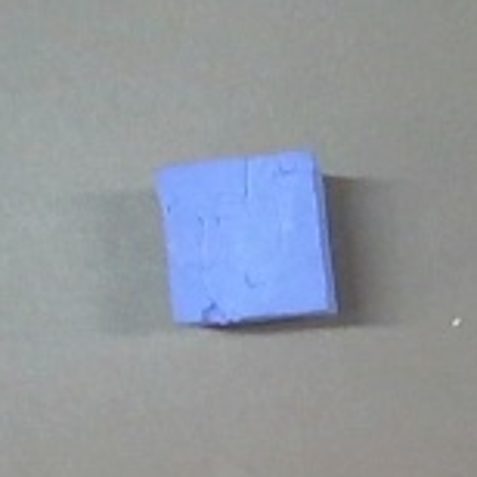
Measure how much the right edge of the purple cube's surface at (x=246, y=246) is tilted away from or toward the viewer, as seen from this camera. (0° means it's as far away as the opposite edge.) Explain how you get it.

Normal (right, down, forward): x=-0.14, y=-0.09, z=-0.99
Result: Toward by 8 degrees.

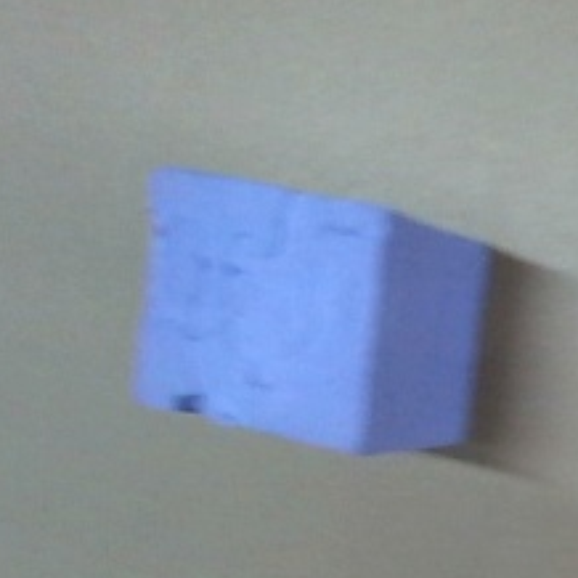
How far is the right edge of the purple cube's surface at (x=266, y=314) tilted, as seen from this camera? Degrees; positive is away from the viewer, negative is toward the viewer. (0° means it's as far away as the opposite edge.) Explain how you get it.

Normal (right, down, forward): x=-0.55, y=-0.07, z=-0.83
Result: -34

